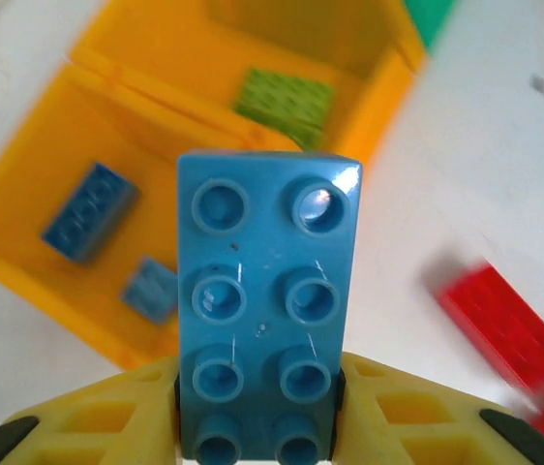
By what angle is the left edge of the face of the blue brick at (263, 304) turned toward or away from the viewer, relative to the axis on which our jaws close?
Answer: Toward the viewer by 3 deg.
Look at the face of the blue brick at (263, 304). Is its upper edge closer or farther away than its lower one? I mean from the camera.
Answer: Closer.
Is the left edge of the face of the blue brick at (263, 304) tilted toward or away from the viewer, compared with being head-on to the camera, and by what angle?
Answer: Toward the viewer by 4 deg.
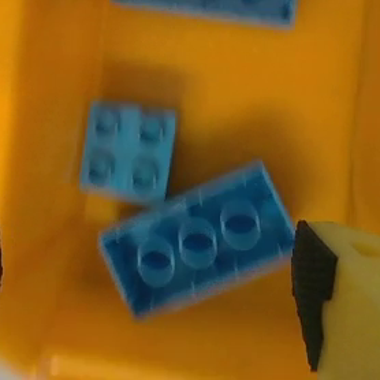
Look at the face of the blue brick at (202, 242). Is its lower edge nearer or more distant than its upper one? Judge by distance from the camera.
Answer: More distant.
